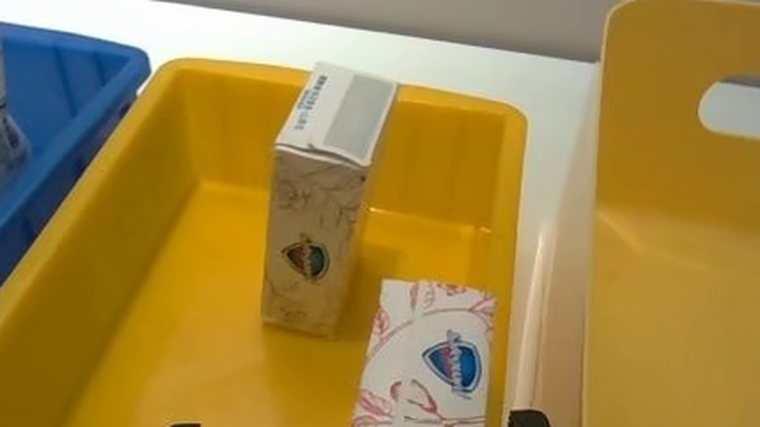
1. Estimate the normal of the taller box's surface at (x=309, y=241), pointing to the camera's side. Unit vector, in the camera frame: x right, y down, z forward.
x=-0.21, y=0.60, z=-0.77
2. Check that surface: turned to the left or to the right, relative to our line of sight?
To the left
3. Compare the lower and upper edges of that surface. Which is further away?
The lower edge
